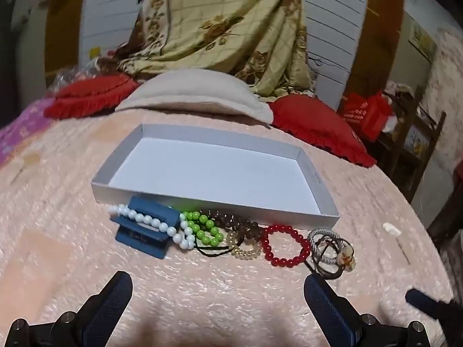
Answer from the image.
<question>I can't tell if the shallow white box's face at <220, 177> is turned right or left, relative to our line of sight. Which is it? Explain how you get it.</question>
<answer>Normal (right, down, forward): (0.19, -0.82, -0.54)
Result: Right.</answer>
